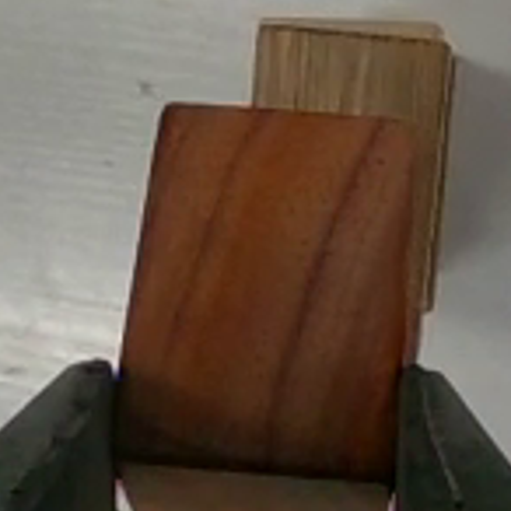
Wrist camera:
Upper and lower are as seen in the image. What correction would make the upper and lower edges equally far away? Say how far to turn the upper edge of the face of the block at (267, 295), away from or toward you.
Turn it toward me by 21 deg.
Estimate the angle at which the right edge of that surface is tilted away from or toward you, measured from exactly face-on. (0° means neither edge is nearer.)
Toward by 3 deg.
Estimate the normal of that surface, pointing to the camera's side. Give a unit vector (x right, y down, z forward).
x=-0.06, y=-0.38, z=-0.92
